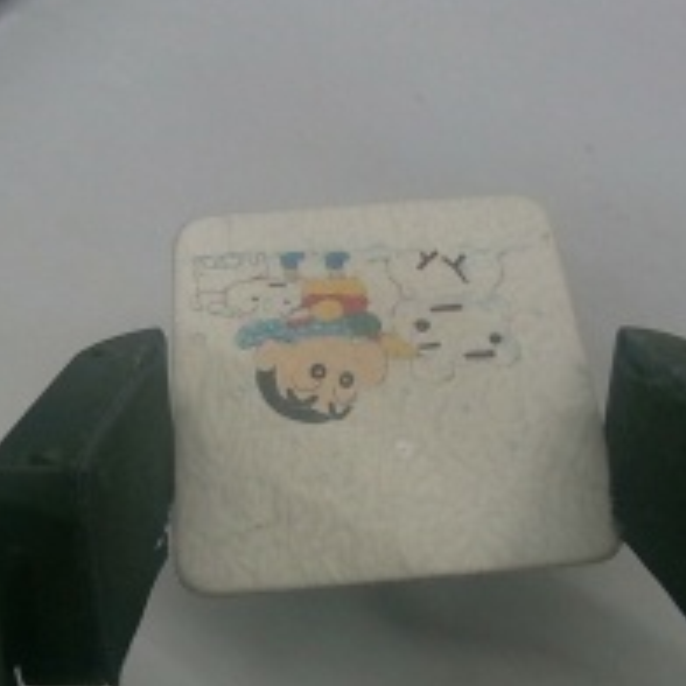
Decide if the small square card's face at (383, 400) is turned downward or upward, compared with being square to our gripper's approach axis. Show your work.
Normal (right, down, forward): x=-0.03, y=-0.35, z=-0.93
Fingers: x=-0.01, y=-0.25, z=0.97
Result: Up.
